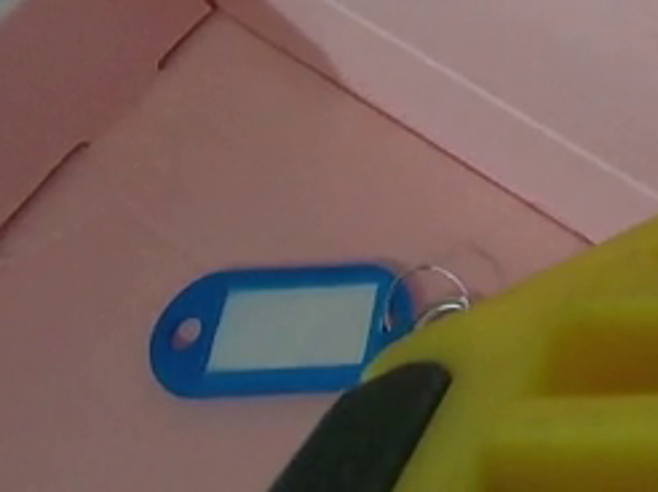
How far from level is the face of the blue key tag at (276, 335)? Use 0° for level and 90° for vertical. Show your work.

Normal (right, down, forward): [-0.35, -0.23, -0.91]
Up: [-0.29, -0.24, -0.93]
Result: 4°

